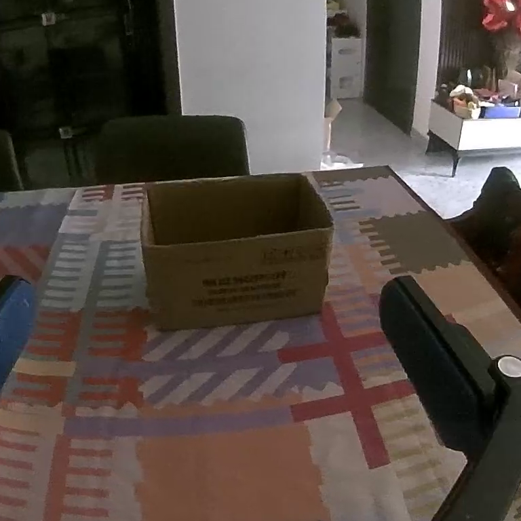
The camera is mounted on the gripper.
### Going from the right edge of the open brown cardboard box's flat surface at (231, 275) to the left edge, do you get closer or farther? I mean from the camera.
Closer.

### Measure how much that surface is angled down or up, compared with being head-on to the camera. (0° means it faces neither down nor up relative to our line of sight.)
Down by 42°.

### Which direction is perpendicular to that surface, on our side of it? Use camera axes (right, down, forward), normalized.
(0.18, 0.64, -0.75)

